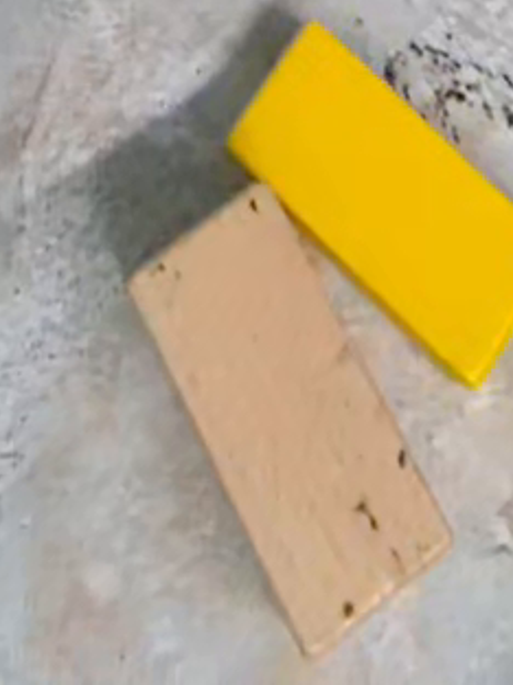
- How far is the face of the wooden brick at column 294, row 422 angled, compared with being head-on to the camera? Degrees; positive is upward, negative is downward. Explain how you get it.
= Normal (right, down, forward): [0.07, 0.04, -1.00]
Result: -4
